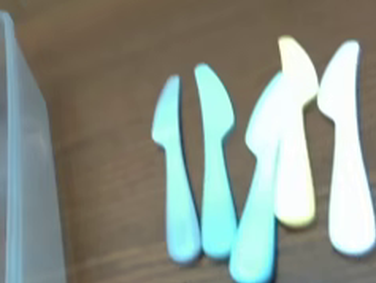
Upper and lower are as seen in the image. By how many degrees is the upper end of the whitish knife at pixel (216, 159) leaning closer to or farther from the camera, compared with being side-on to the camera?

43° farther

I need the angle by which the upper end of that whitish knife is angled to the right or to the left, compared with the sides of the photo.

1° left

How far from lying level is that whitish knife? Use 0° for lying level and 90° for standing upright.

0°

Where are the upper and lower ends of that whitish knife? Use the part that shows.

(213, 63) and (218, 258)

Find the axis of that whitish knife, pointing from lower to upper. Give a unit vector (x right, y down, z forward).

x=0.02, y=-0.73, z=0.69

